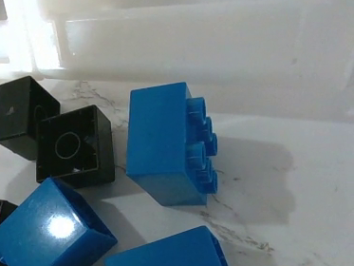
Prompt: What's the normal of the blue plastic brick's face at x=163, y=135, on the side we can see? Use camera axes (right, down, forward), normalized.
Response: (-0.21, -0.37, -0.90)

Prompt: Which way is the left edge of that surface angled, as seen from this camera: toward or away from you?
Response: Away from me

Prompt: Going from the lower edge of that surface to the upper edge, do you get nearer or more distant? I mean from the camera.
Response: More distant

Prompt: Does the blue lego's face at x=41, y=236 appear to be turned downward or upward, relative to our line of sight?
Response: Upward

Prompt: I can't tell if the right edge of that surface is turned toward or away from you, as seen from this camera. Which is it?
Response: Toward me

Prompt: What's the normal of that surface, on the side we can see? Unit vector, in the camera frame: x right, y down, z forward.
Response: (-0.22, -0.38, -0.90)

